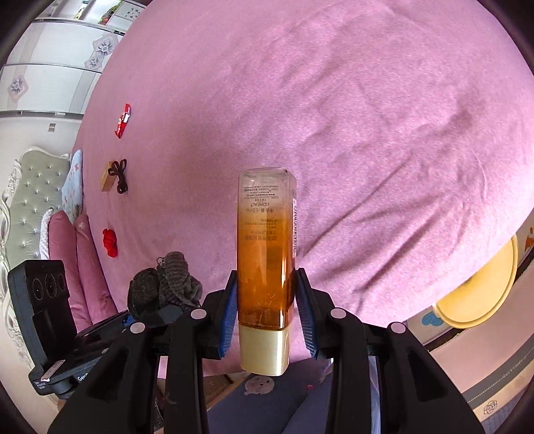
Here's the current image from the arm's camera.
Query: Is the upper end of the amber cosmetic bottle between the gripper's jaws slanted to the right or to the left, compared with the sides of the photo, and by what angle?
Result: To the right by 1 degree.
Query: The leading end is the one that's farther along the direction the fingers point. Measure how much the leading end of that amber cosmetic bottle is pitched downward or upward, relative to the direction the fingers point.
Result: Upward by 74 degrees.
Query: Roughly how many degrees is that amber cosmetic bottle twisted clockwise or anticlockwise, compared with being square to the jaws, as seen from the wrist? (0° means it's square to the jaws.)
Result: Clockwise by 1 degree.
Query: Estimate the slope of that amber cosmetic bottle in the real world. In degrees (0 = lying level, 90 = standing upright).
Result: 7 degrees.
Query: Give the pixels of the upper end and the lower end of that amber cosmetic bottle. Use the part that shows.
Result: column 267, row 167 and column 262, row 376
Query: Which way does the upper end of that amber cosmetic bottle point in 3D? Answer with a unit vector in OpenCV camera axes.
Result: [0.02, -1.00, 0.05]
